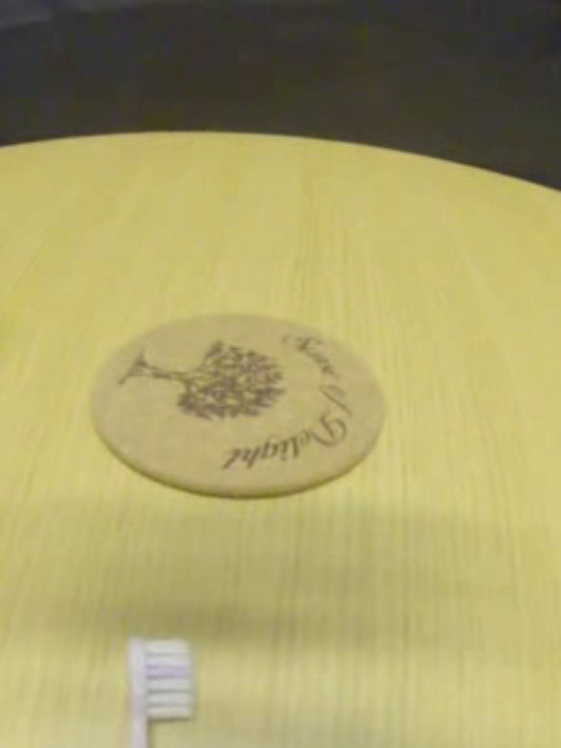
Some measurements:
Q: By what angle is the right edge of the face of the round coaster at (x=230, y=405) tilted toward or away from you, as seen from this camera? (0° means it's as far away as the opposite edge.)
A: 1 degree away
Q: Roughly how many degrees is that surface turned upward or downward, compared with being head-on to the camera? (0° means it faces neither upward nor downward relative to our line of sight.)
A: 45 degrees up
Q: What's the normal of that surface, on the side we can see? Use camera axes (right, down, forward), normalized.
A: x=0.07, y=-0.75, z=-0.66
